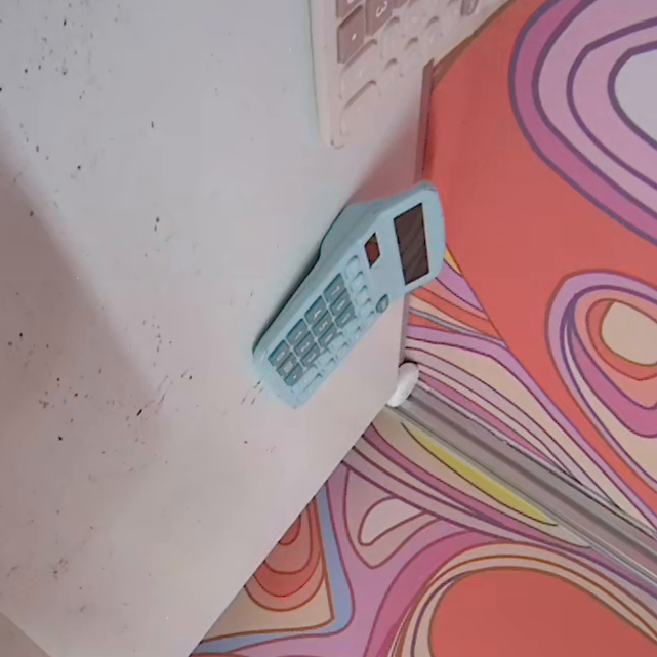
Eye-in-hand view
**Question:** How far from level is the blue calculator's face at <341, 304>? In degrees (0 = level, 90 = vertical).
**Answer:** 10°

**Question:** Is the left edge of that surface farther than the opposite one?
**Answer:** no

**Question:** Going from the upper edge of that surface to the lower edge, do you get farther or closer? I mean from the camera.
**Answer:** farther

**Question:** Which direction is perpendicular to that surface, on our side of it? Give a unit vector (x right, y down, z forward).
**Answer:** (0.69, 0.60, -0.41)

